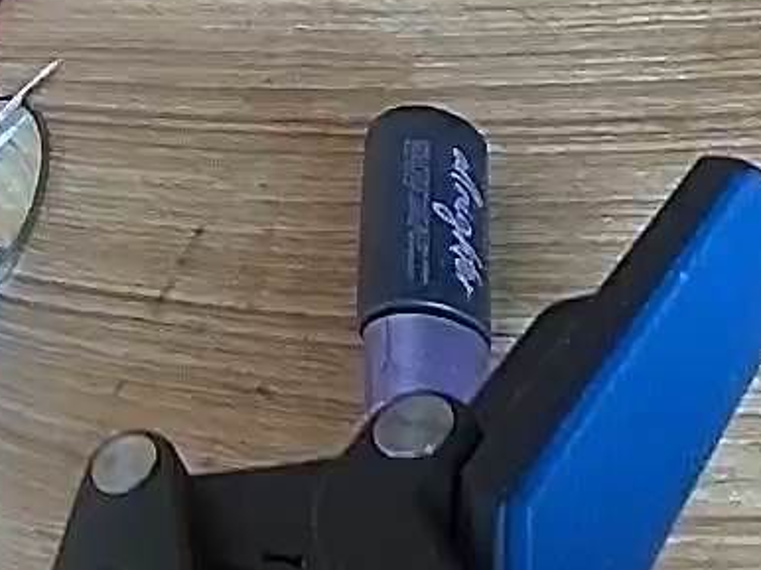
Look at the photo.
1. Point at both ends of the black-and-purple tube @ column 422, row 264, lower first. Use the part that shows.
column 426, row 422 and column 428, row 105
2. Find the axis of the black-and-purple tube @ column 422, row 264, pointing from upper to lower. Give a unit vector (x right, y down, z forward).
[-0.08, 0.88, -0.47]
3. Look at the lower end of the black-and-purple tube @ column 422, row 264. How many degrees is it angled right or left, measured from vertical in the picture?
0 degrees
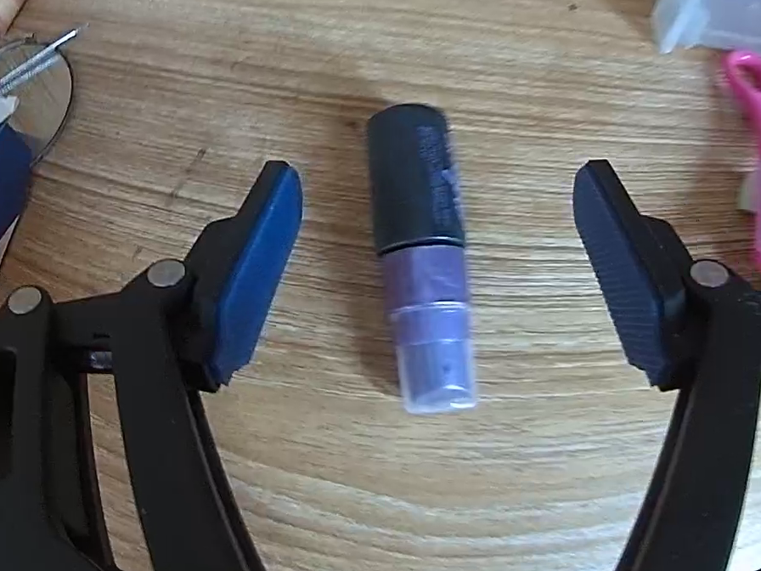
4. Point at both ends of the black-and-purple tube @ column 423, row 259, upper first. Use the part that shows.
column 404, row 104 and column 444, row 411
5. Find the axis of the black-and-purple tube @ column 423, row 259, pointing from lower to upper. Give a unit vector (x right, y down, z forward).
[-0.09, -0.98, 0.16]
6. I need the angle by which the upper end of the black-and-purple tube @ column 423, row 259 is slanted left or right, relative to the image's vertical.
Left by 8 degrees
